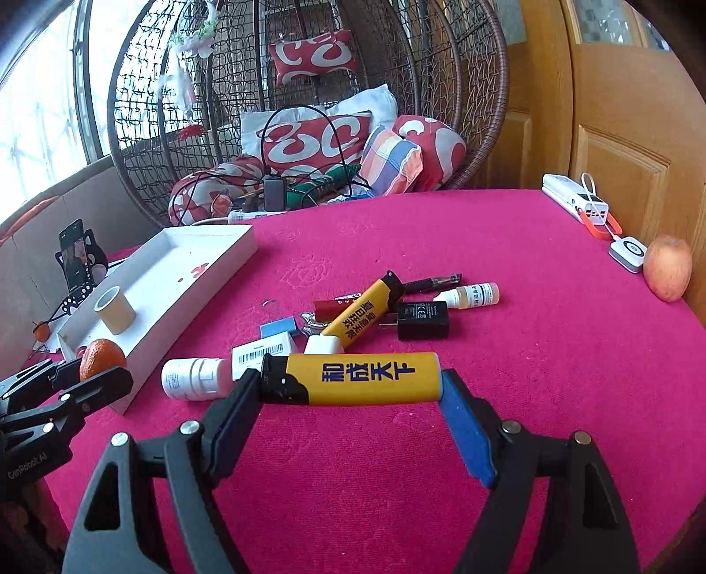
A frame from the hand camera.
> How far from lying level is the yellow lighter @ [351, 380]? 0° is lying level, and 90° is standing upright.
9°
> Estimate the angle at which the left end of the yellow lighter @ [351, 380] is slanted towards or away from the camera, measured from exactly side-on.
towards by 1°
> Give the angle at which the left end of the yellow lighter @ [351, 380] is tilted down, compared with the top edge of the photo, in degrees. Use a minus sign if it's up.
1
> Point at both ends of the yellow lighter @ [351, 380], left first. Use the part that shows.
[261, 378] and [441, 376]
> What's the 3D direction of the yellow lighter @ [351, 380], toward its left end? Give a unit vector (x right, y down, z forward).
x=-1.00, y=0.01, z=-0.02
